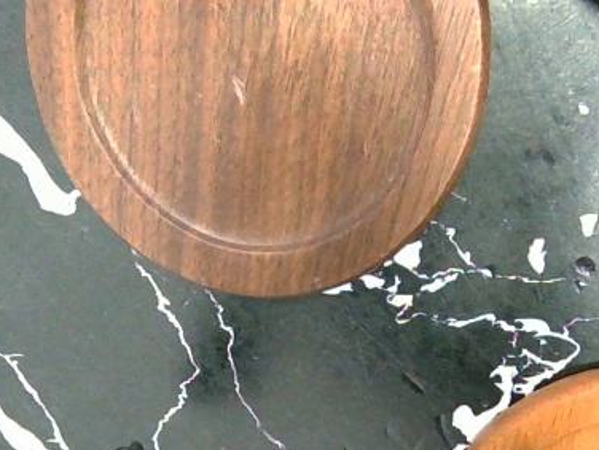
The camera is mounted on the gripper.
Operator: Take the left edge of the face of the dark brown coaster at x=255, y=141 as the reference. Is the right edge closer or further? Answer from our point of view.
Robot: closer
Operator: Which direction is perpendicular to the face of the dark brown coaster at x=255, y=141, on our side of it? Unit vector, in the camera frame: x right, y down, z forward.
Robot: x=-0.18, y=0.21, z=-0.96
